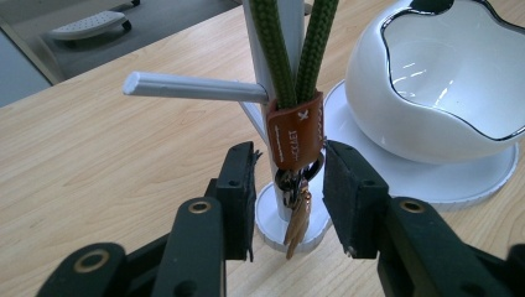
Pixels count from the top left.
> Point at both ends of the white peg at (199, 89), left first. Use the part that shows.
(123, 83) and (268, 94)
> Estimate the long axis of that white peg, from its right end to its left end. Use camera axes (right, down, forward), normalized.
(-0.64, 0.10, -0.76)
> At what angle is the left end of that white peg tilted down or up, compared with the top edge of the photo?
Up by 5°
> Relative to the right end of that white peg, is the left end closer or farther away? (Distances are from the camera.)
Closer
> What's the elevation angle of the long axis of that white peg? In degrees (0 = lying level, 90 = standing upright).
36°
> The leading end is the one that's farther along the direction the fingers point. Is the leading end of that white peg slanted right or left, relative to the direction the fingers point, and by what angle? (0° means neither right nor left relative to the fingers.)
Right by 40°
